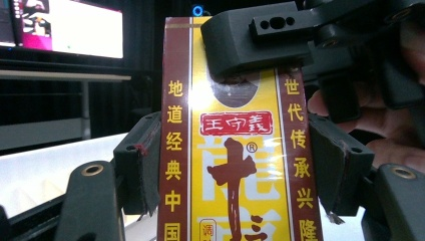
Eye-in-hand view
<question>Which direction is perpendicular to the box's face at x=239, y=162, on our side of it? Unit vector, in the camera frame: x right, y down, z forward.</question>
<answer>(0.03, -0.26, -0.97)</answer>
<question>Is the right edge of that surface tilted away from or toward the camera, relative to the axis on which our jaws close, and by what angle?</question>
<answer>Away by 1 degree</answer>
